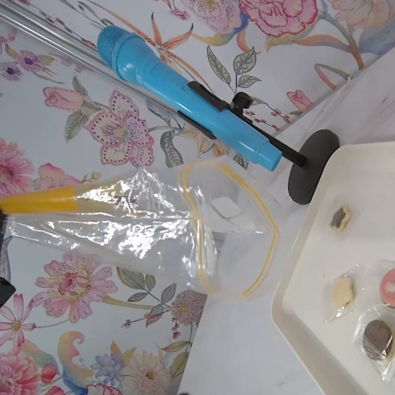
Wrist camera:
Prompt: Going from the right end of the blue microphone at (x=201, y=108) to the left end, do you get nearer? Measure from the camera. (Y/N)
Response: N

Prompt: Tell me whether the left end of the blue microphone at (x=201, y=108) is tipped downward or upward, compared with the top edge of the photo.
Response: up

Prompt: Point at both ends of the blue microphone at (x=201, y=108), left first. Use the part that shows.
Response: (x=99, y=35) and (x=278, y=164)

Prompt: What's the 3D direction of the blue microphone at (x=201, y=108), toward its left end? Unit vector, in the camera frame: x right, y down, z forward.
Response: (-0.78, -0.53, 0.33)

